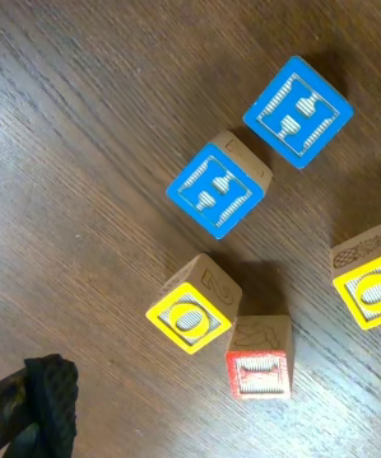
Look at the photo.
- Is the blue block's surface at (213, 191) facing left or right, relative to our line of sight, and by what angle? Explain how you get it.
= Normal (right, down, forward): x=-0.28, y=0.36, z=-0.89
Result: 14 degrees left
